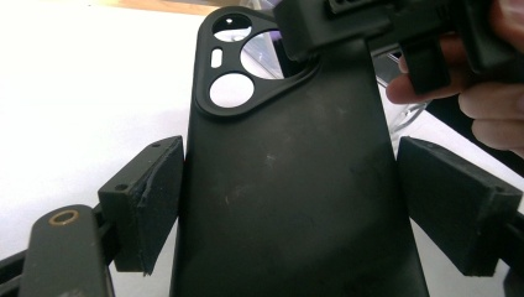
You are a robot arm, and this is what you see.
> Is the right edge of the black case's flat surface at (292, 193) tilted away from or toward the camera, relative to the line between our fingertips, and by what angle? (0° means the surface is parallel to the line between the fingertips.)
4 degrees toward the camera
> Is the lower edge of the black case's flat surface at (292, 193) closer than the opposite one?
yes
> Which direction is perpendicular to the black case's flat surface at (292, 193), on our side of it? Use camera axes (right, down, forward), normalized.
[-0.06, -0.31, -0.95]
